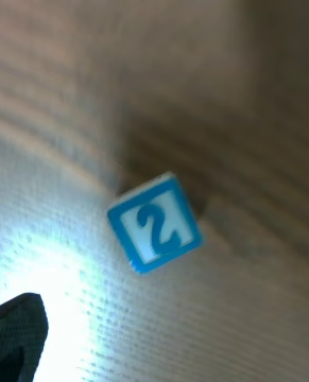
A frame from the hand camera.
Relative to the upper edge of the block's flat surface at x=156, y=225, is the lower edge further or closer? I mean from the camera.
Further
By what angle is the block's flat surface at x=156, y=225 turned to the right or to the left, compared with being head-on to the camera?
To the right by 1 deg
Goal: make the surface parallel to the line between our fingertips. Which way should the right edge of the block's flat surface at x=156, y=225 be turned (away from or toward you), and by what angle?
Turn it toward me by 8 deg
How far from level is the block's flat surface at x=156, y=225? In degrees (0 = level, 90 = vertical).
1 deg
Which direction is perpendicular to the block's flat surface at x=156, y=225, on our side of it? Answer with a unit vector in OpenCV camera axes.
[0.00, 0.08, -1.00]
